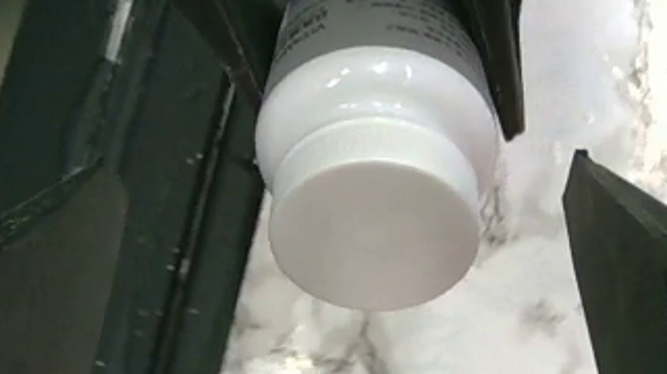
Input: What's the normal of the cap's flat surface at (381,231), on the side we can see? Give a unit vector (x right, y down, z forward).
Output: [-0.07, 0.58, -0.81]
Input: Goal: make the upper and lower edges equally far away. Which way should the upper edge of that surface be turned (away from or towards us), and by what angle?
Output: Turn it 39 deg away from us.
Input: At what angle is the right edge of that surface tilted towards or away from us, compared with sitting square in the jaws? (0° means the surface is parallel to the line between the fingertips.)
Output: 2 deg towards.
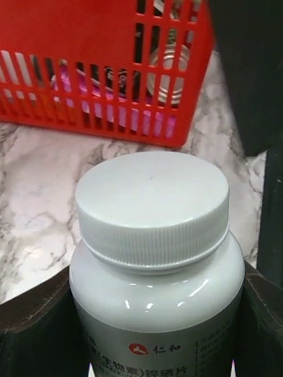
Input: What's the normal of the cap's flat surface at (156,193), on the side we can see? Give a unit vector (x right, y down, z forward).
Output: [-0.06, -0.86, -0.51]
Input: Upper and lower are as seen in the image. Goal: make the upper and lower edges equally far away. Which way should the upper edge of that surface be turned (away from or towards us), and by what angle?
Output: Turn it 58 deg towards us.
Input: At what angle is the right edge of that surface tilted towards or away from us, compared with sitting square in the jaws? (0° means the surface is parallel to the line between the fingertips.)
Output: 0 deg.
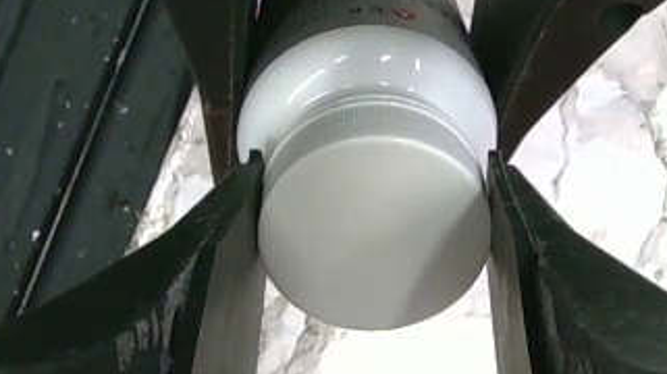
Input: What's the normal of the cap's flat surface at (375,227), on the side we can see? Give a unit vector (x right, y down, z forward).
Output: [-0.02, 0.48, -0.87]
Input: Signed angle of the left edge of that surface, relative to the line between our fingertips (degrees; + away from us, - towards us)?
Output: -4
